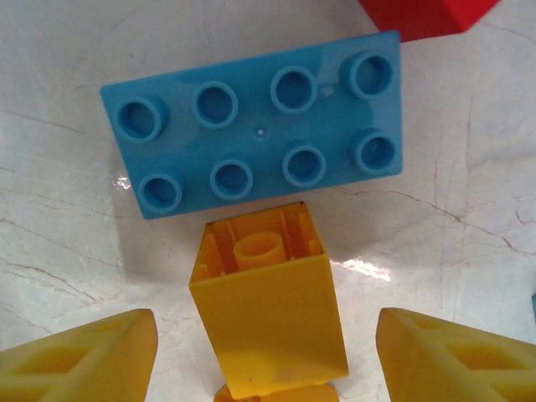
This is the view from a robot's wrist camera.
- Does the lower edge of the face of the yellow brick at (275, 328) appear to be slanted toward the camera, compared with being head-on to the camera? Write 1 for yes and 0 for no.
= 0
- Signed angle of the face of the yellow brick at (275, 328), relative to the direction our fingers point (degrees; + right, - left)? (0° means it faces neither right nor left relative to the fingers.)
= 4
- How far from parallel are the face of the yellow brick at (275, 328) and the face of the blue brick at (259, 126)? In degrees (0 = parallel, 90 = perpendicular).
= 0°
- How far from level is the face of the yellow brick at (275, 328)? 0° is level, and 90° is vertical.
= 1°
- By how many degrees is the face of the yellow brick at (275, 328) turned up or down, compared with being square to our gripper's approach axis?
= 4° up
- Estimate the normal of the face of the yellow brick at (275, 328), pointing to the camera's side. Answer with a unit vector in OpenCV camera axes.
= (0.08, 0.37, -0.93)
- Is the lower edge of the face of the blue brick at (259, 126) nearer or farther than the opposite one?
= Farther
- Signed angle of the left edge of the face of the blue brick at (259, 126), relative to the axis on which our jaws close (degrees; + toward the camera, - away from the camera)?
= 4
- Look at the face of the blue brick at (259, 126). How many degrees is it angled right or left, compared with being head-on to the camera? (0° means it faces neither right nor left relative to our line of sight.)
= 3° right
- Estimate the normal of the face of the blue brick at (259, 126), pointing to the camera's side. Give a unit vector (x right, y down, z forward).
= (0.08, 0.37, -0.93)
